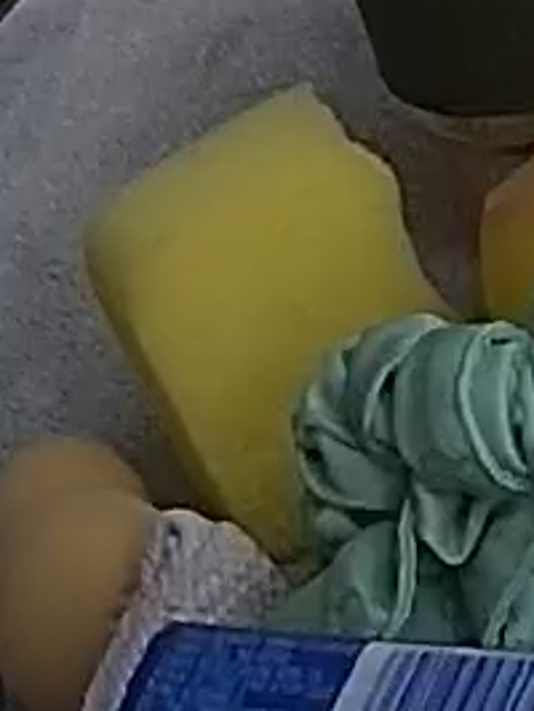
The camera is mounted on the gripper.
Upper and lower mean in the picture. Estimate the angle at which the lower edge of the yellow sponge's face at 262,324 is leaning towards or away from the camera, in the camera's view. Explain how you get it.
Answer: Normal (right, down, forward): [0.39, 0.27, -0.88]
Result: away from the camera by 16°
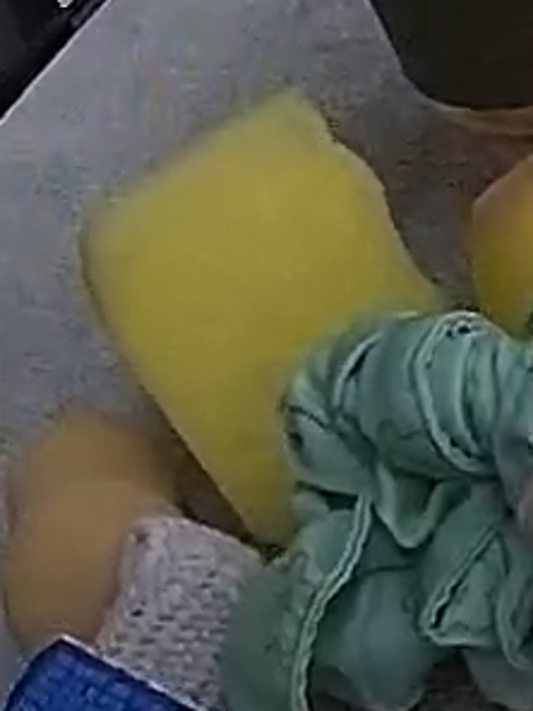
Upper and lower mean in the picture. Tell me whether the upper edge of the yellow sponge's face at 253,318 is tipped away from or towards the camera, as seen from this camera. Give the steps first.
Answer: Normal (right, down, forward): [0.24, 0.34, -0.91]
Result: towards the camera
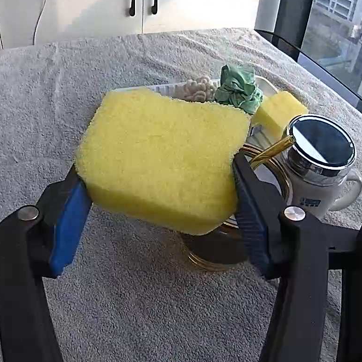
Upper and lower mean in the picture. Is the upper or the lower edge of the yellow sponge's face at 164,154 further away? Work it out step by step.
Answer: Normal (right, down, forward): [0.20, -0.44, -0.87]
Result: the upper edge
